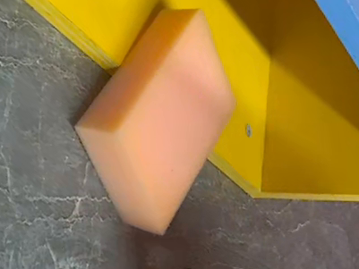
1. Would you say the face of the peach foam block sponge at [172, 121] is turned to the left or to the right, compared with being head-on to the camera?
Right
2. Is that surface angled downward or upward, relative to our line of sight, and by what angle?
Down by 8 degrees
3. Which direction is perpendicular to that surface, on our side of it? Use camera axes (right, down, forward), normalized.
x=0.82, y=0.09, z=-0.57
